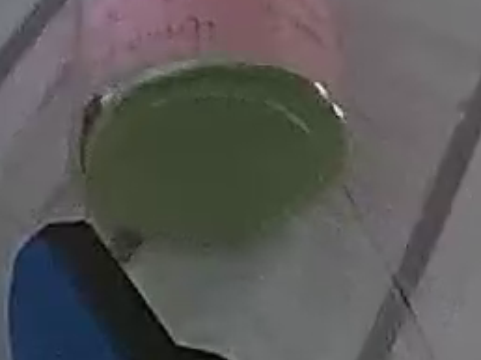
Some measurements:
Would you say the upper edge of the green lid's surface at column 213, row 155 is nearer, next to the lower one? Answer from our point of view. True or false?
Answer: True
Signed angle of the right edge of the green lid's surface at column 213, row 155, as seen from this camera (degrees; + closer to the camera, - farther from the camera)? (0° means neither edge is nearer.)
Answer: -4
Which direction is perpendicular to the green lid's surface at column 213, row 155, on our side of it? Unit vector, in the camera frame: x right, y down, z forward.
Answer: [0.06, 0.78, -0.63]
